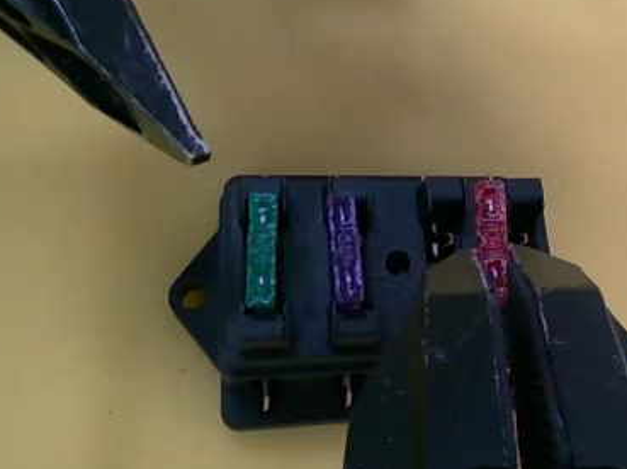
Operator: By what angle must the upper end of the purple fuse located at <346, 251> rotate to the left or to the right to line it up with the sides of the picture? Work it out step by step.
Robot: Ends: upper <341, 193>; lower <351, 310>
Result: Turn it right by 5 degrees.
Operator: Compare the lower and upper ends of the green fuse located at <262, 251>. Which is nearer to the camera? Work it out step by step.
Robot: Ends: upper <264, 194>; lower <260, 308>
Axis, lower to upper (right, down, forward): [0.00, -0.93, 0.37]
Result: Lower.
